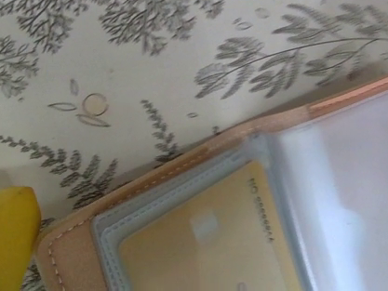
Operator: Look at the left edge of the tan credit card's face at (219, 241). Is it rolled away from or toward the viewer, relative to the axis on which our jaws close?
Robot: toward the viewer
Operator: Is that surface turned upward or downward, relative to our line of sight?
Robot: downward
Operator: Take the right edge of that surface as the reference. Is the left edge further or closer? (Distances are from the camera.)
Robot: closer
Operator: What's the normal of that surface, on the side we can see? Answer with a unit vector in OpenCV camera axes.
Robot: [0.39, 0.14, -0.91]
